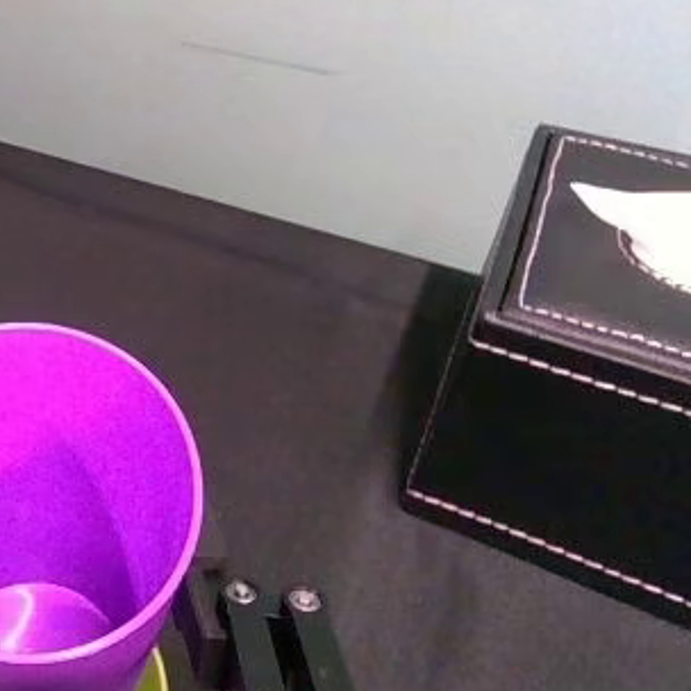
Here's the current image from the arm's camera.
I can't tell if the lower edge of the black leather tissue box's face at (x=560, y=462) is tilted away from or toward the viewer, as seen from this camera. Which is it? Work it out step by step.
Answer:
Normal (right, down, forward): (-0.27, 0.63, -0.73)
Result: Away
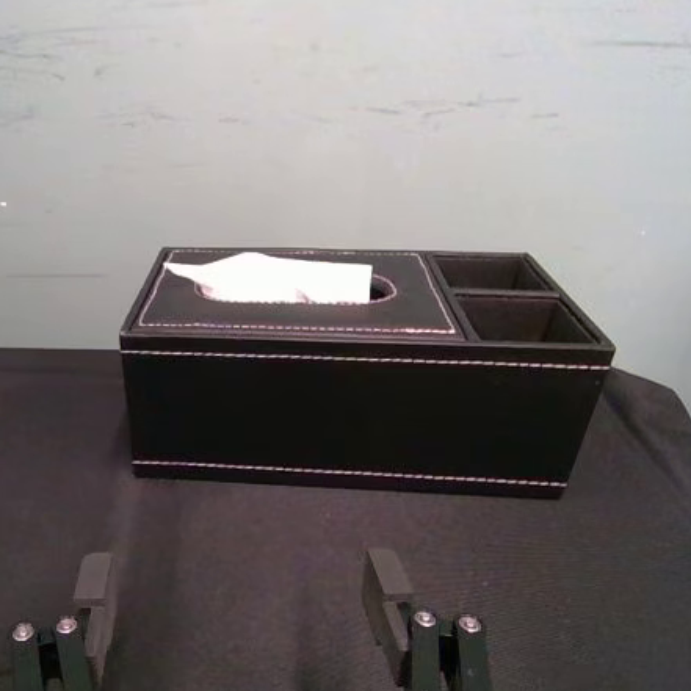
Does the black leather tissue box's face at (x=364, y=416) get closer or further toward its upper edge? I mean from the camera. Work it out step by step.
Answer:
Normal (right, down, forward): (0.07, 0.51, -0.86)
Result: Closer
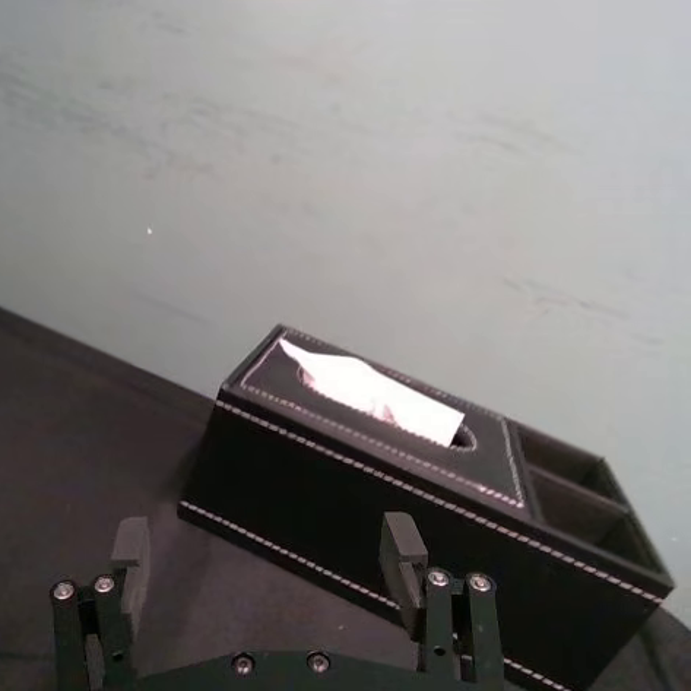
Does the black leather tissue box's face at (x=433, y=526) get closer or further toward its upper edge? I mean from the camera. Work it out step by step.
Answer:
Normal (right, down, forward): (-0.16, 0.32, -0.93)
Result: Closer
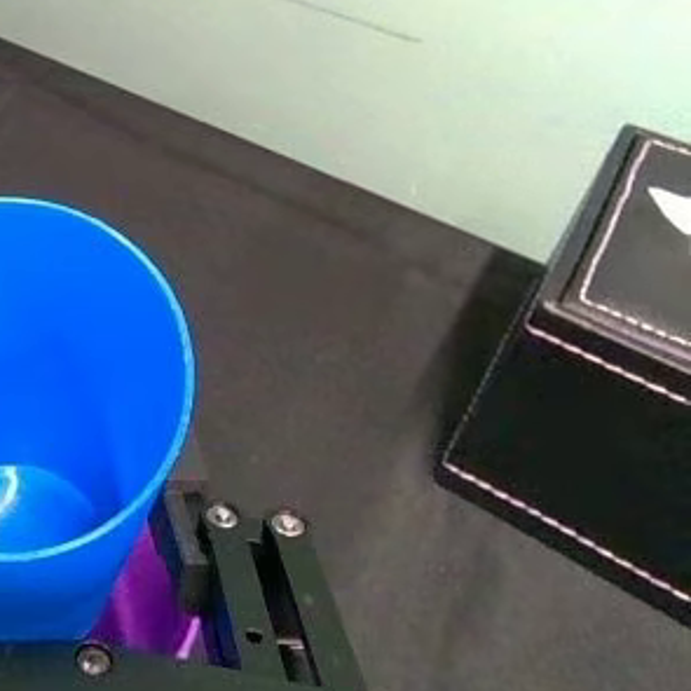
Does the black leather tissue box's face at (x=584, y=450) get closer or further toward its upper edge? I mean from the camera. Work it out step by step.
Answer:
Normal (right, down, forward): (-0.39, 0.60, -0.70)
Result: Closer
